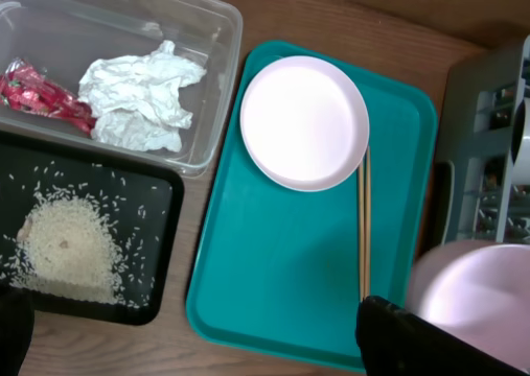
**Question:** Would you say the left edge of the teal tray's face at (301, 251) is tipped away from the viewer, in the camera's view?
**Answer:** nope

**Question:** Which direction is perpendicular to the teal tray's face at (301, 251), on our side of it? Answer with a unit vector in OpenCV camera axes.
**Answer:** [0.35, -0.07, -0.93]

